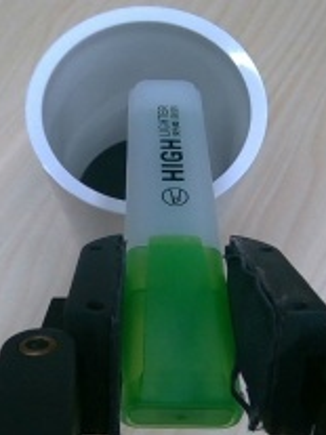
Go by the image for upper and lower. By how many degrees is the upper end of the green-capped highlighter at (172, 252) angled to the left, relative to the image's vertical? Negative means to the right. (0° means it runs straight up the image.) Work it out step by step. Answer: Ends: upper (165, 79); lower (180, 425)
Result: 2
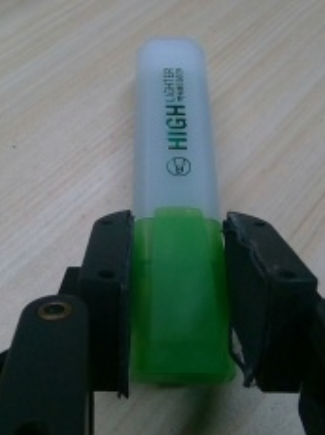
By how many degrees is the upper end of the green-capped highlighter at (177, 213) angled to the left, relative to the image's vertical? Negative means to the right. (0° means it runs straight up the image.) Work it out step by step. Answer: Ends: upper (172, 39); lower (182, 383)
Result: 2
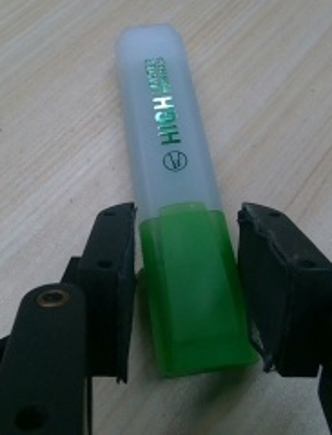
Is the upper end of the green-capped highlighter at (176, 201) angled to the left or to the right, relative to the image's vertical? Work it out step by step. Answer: Ends: upper (144, 26); lower (206, 371)
Result: left
